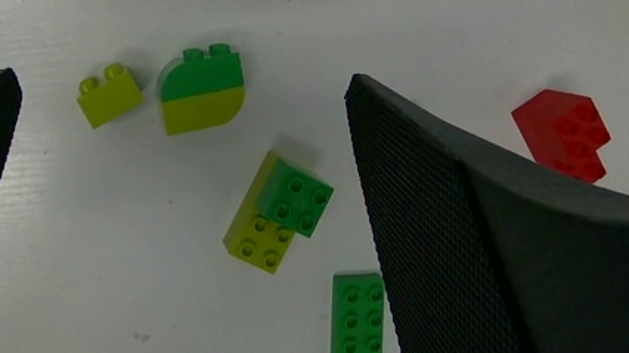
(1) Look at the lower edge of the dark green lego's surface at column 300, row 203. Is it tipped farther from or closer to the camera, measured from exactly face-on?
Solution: farther
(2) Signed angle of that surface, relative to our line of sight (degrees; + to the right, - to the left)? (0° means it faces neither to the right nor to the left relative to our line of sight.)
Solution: 19
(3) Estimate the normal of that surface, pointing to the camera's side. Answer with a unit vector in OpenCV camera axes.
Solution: x=0.33, y=0.24, z=-0.91
